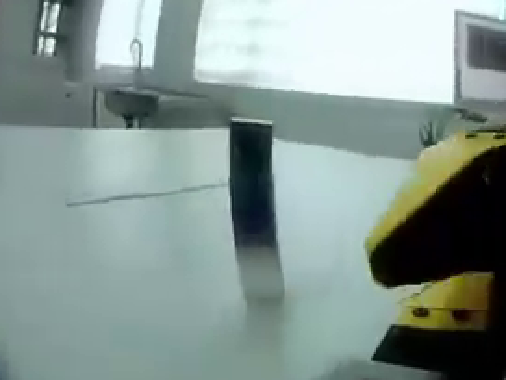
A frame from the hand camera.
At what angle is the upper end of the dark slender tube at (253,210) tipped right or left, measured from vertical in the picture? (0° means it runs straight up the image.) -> left by 3°
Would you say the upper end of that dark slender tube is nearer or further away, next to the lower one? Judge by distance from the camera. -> nearer
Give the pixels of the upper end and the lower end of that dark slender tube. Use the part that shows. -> (253,119) and (263,301)
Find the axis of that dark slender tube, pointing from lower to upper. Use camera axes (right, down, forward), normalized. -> x=0.00, y=-0.97, z=-0.24
